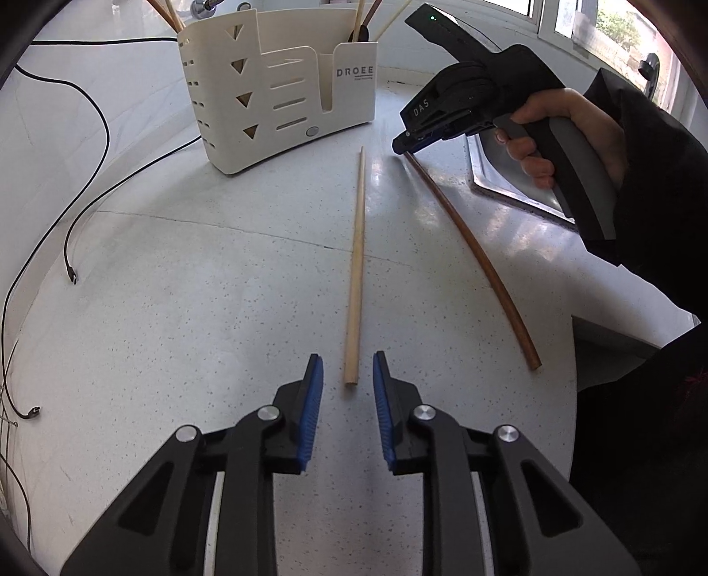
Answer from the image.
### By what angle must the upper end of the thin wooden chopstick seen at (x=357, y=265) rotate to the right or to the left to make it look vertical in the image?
Turn it 3° to the left.

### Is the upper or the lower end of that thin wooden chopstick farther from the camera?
The upper end.

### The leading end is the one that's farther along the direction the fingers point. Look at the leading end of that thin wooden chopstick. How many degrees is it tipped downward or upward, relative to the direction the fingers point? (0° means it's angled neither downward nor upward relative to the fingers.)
42° upward.

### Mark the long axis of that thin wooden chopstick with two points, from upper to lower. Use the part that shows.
(x=363, y=146) and (x=350, y=384)

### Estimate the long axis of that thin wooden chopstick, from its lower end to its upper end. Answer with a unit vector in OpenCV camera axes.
(0.05, -0.82, 0.56)

